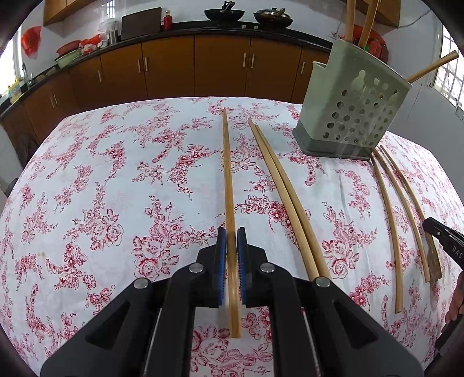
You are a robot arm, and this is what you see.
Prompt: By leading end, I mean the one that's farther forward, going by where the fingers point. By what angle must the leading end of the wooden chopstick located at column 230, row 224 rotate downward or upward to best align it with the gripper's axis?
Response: Turn it down by 36°

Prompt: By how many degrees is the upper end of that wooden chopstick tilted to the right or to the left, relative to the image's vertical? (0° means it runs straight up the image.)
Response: Left by 3°

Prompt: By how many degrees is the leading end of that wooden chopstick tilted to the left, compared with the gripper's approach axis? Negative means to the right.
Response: 3

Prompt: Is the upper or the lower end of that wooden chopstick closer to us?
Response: Lower

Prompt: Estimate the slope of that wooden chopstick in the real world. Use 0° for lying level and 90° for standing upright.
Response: 0°

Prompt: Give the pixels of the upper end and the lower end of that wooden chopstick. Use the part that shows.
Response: column 225, row 109 and column 236, row 338

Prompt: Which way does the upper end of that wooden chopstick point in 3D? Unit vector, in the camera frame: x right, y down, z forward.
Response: x=-0.05, y=-0.78, z=0.62

